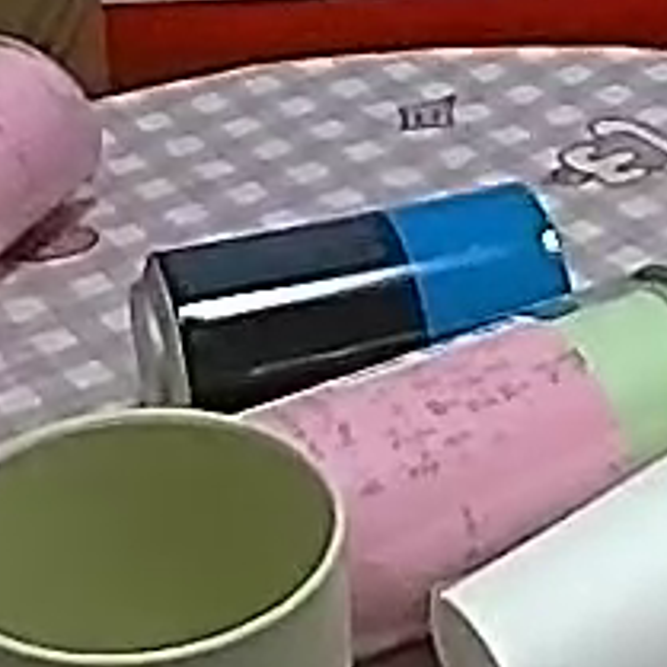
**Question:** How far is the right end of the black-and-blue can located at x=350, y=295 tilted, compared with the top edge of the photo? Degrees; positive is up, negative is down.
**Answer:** 15

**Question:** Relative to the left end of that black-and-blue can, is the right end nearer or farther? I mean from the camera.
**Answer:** farther

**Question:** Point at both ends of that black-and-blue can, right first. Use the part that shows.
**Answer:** x=564, y=233 and x=134, y=352

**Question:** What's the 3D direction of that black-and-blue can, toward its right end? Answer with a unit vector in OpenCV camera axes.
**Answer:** x=0.94, y=-0.26, z=0.20

